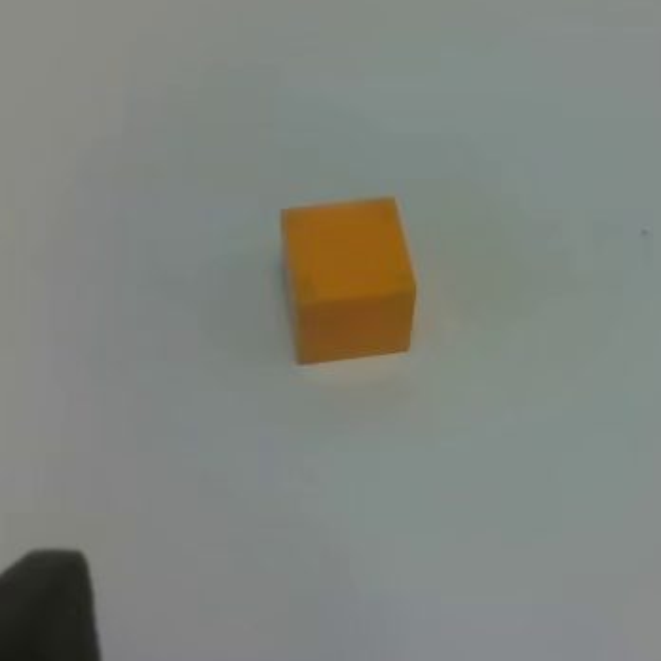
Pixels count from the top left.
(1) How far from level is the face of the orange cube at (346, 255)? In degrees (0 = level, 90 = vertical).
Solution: 4°
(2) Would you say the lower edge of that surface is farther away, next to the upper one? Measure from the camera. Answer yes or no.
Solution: no
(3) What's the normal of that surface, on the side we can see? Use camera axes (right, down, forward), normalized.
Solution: x=0.00, y=-0.53, z=-0.85
